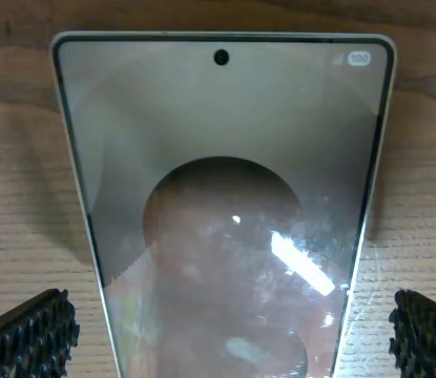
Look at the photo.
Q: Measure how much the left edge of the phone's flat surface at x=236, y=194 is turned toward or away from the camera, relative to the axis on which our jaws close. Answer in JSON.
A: {"direction": "none", "degrees": 0}
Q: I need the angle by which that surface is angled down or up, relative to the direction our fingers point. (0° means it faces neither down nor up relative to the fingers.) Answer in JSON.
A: {"direction": "down", "degrees": 3}
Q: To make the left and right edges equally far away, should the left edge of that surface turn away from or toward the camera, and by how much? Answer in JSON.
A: {"turn": "none", "degrees": 0}
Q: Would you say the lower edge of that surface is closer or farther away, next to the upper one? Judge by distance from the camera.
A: Farther away
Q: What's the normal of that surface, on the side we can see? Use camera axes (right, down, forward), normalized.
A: (-0.05, 0.49, -0.87)
